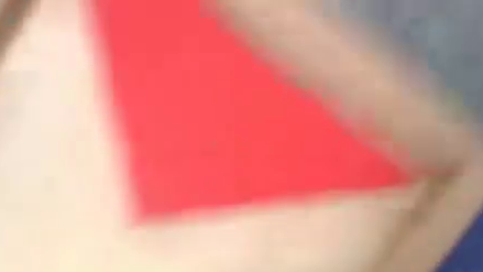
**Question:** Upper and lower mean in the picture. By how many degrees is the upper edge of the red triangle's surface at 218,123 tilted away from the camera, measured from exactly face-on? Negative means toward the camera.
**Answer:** 6

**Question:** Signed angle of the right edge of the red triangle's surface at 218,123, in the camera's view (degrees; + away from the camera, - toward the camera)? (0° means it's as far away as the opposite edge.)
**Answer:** 7

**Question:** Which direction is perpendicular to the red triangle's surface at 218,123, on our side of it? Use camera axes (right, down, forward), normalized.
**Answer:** (0.16, -0.08, -0.98)

